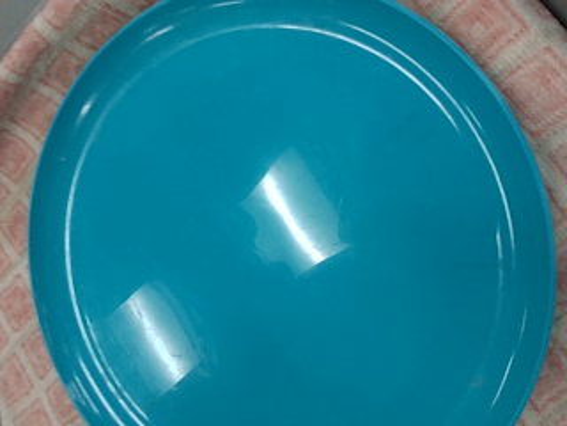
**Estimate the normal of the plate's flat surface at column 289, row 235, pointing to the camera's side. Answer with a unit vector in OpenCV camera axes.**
x=-0.39, y=0.06, z=-0.92

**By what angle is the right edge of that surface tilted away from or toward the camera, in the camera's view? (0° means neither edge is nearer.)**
toward the camera by 22 degrees

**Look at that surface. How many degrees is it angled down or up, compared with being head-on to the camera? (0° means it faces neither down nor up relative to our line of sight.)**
down by 6 degrees

